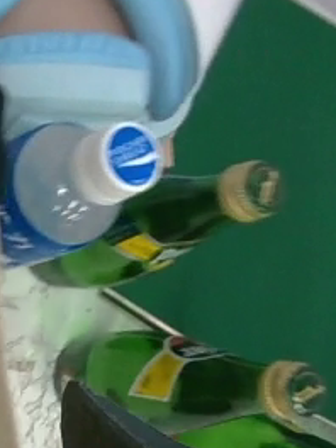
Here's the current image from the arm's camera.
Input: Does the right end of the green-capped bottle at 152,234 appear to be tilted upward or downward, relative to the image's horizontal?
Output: upward
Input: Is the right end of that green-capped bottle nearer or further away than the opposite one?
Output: nearer
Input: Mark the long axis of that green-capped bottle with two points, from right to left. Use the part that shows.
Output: 276,169 and 42,291
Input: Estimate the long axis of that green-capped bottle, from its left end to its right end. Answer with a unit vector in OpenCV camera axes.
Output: (0.66, -0.36, -0.66)
